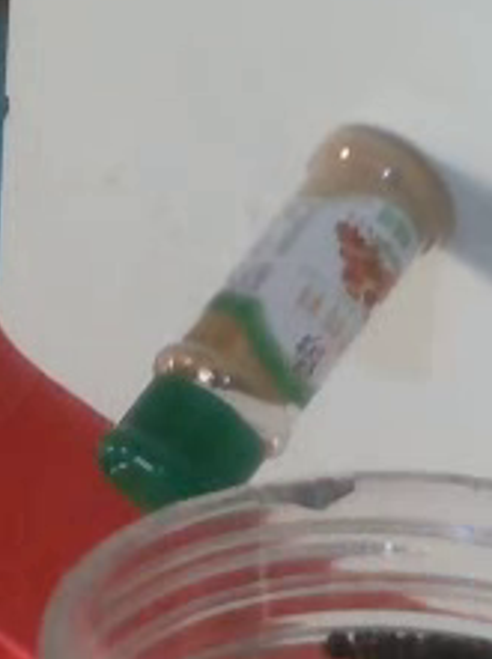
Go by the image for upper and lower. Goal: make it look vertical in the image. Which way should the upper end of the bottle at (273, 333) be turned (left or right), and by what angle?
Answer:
Turn it 36 degrees left
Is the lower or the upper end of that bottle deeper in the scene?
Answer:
Upper
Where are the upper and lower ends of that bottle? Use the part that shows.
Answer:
(410, 146) and (144, 508)
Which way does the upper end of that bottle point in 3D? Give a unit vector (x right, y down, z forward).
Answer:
[0.55, -0.75, 0.37]
